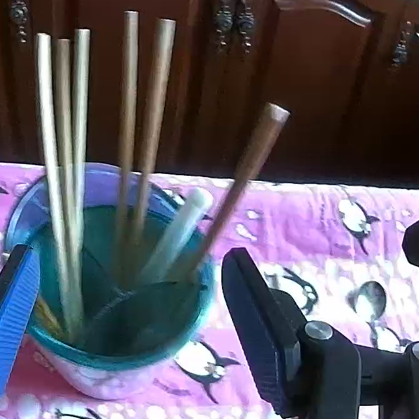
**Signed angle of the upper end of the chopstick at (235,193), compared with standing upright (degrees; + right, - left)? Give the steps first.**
Ends: upper (280,107); lower (185,278)
Axis, lower to upper (right, down, forward): [0.47, -0.84, -0.26]
Up: [0.19, -0.68, -0.70]
Result: 13

